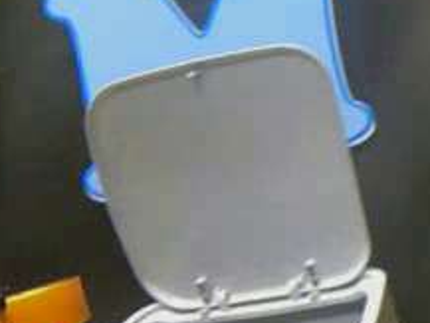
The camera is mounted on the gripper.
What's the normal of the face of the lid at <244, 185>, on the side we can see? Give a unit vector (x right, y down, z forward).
[-0.27, 0.21, -0.94]
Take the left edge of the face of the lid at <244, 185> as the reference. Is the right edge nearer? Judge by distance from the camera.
yes
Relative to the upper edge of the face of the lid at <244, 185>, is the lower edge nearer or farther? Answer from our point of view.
farther
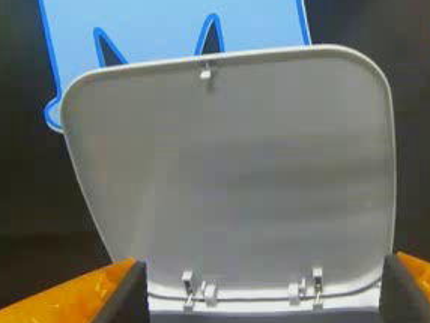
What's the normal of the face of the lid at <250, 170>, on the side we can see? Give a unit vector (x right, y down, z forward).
[-0.12, 0.47, -0.88]
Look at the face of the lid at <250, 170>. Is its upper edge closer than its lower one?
yes
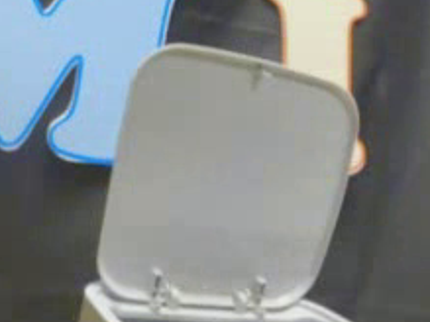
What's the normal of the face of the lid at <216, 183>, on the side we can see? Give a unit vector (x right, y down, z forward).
[0.46, 0.16, -0.87]
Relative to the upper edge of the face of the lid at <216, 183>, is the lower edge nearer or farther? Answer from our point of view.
farther
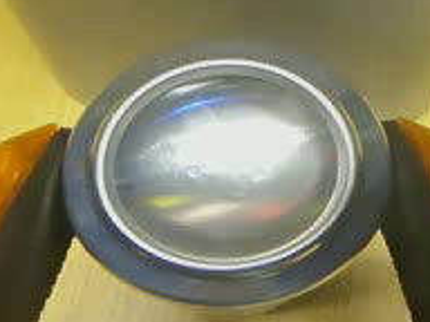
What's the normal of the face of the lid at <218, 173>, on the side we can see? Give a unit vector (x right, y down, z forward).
[-0.04, -0.25, -0.97]
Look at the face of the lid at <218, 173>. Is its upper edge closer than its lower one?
no
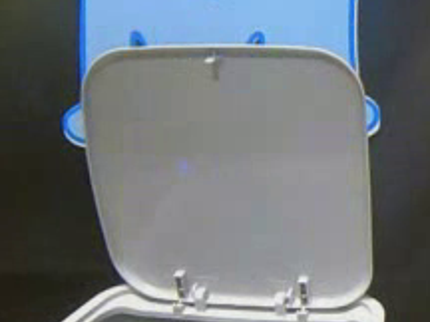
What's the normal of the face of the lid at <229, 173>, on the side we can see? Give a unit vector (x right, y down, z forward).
[-0.27, 0.29, -0.92]
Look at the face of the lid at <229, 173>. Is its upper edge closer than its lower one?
yes
